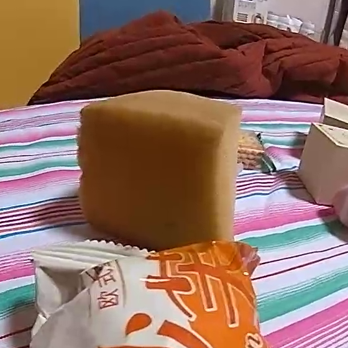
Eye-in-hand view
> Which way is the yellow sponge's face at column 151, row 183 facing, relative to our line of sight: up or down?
Down
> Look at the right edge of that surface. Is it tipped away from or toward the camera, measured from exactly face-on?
Toward the camera
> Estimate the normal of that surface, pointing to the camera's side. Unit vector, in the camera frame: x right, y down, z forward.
(-0.39, 0.35, -0.85)
